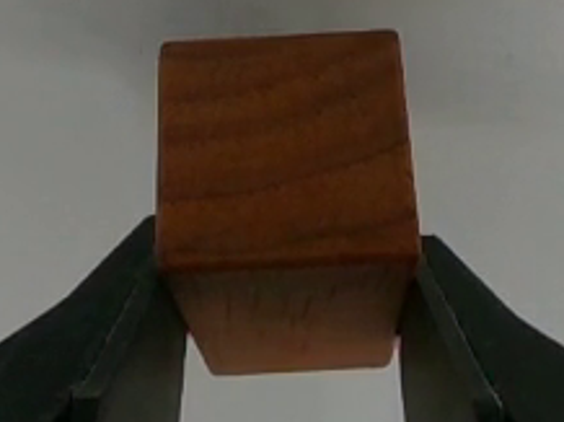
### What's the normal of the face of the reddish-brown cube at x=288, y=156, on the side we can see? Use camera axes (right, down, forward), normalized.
(-0.07, -0.32, -0.94)

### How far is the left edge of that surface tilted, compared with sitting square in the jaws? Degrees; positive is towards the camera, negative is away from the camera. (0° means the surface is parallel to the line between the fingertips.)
-3

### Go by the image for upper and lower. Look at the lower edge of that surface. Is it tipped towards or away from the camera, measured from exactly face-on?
Towards.

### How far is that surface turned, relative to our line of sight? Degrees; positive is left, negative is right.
4

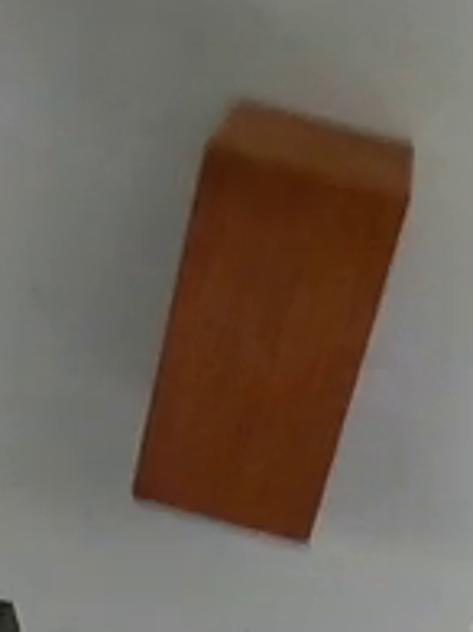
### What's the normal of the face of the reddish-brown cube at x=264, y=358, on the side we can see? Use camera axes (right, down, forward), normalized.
(-0.13, 0.38, -0.92)

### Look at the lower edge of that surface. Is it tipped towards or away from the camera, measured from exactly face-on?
Away.

